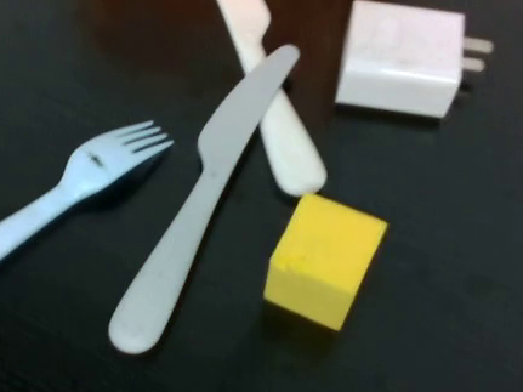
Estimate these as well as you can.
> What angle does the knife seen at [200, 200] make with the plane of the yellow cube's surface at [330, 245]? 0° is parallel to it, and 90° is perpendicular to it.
3°
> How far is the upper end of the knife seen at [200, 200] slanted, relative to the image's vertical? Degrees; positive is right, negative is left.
25
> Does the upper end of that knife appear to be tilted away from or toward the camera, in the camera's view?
Away
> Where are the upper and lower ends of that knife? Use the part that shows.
[277, 38] and [127, 353]
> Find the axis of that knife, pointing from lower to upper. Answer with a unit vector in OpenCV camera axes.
x=0.33, y=-0.78, z=0.53
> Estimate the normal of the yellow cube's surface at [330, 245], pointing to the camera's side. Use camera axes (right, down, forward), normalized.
x=0.06, y=-0.49, z=-0.87
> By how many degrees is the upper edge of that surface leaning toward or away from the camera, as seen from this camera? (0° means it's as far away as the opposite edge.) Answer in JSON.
{"direction": "away", "degrees": 26}
